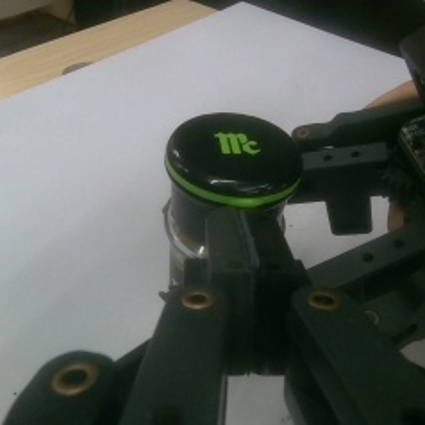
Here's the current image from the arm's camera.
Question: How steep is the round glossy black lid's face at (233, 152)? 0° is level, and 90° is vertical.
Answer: 3°.

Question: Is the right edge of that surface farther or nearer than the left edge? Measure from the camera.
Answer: Farther.

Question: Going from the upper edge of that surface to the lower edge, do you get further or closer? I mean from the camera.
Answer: Closer.

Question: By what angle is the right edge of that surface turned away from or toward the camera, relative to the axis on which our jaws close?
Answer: 6° away.

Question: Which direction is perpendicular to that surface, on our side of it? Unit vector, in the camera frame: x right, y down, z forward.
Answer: x=0.13, y=-0.64, z=-0.76

